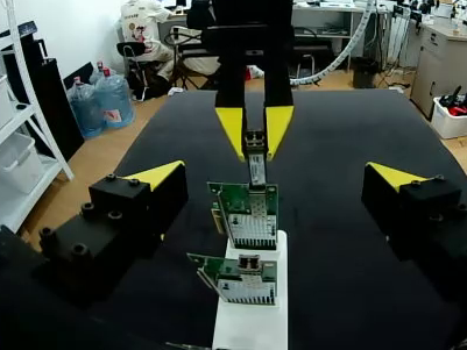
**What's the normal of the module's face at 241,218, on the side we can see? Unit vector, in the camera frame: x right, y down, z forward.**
x=-0.16, y=0.66, z=-0.73

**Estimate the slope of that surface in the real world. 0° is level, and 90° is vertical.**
84°

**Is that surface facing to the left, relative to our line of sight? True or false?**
true

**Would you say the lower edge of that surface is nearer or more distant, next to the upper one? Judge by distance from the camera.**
more distant

